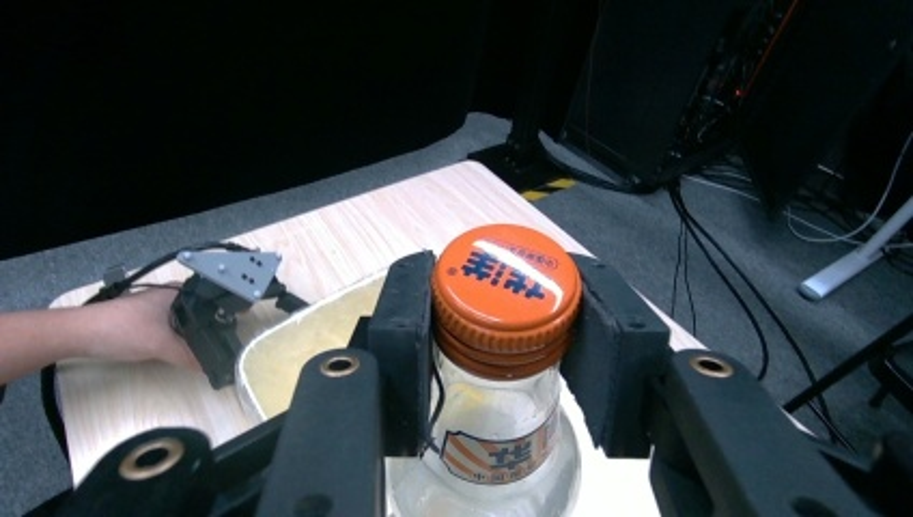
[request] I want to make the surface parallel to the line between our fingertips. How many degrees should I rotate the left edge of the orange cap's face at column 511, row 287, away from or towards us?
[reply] 0 degrees.
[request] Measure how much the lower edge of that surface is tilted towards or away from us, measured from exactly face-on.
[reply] 46 degrees towards us.
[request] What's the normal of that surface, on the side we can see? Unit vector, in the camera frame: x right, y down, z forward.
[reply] (0.02, -0.76, -0.65)
